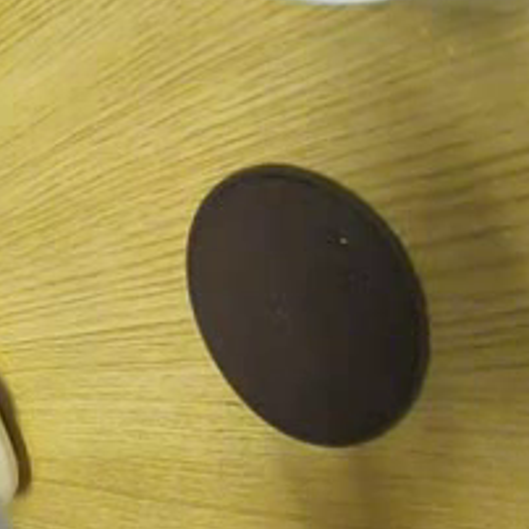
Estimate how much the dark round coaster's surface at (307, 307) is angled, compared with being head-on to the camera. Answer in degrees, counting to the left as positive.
37

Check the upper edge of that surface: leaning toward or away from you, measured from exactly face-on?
Toward

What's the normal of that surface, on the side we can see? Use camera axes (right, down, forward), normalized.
(-0.61, 0.28, -0.74)

